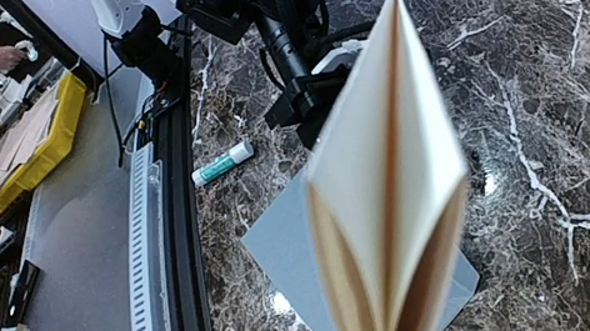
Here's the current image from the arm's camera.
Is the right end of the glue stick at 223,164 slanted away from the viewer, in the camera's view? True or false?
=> False
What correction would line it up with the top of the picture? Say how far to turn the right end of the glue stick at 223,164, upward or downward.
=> Turn it 32 degrees downward
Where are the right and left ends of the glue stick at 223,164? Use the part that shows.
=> 252,146 and 193,182
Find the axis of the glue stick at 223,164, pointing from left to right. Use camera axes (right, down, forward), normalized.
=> x=0.82, y=-0.49, z=-0.30
